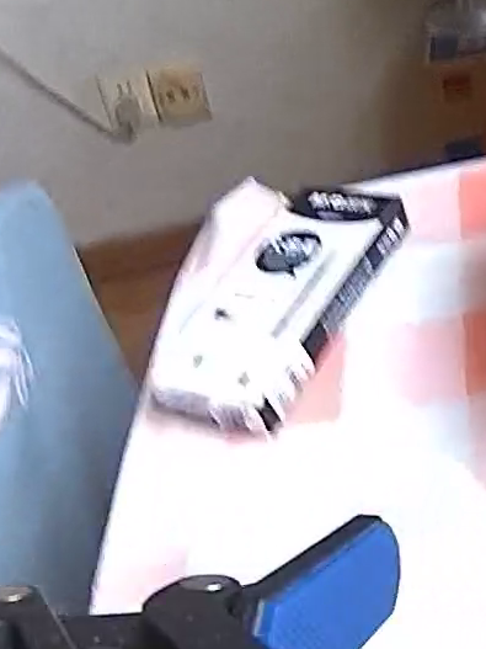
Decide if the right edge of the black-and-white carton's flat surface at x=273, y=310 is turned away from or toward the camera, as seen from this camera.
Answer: Toward the camera.
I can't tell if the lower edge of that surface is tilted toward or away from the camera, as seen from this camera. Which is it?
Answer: Toward the camera.
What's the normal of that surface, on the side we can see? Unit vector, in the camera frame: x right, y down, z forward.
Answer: x=-0.32, y=-0.73, z=-0.61
